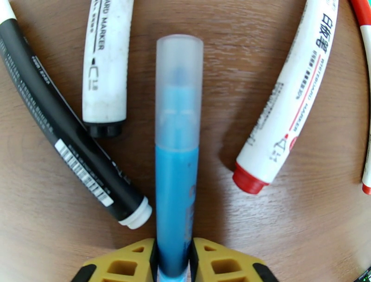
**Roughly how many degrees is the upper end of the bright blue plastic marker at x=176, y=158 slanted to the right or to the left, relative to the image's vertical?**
2 degrees right

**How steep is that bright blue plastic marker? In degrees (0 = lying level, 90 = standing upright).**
1 degree

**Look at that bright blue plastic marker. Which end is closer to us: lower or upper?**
Upper

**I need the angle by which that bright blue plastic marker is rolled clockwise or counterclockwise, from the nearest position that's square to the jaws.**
1 degree CW

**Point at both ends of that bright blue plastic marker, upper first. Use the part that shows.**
x=180, y=34 and x=172, y=281

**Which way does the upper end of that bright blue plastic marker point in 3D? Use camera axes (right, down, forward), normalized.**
[0.04, -0.97, -0.25]

